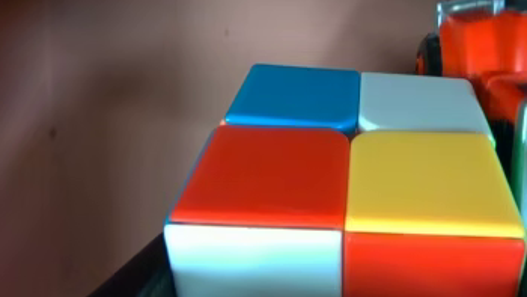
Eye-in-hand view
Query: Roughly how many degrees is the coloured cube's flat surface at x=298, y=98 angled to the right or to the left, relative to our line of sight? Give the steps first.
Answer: Normal (right, down, forward): x=-0.04, y=-0.78, z=-0.63
Result: 0 deg
